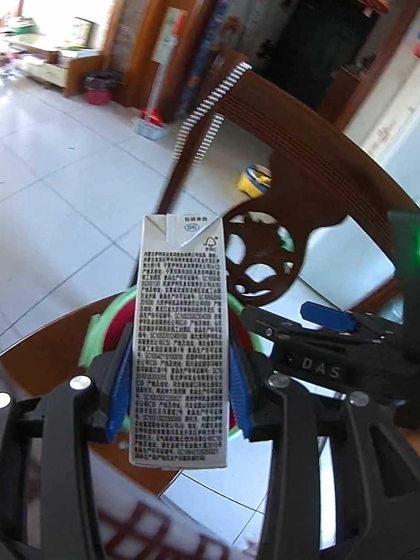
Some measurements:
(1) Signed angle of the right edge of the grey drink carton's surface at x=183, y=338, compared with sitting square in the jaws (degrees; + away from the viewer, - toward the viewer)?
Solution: -1
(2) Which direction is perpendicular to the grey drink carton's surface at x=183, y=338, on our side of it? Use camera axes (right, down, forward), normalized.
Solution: x=0.10, y=-0.25, z=-0.96
